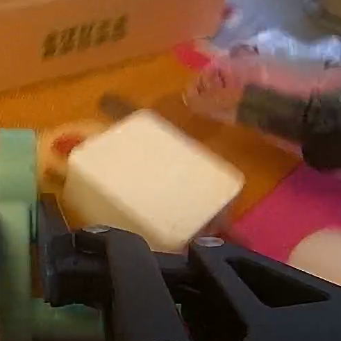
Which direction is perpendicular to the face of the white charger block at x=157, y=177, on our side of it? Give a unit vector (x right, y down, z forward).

(0.22, -0.70, -0.68)

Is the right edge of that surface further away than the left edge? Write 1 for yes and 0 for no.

1

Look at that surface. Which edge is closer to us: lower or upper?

Lower.

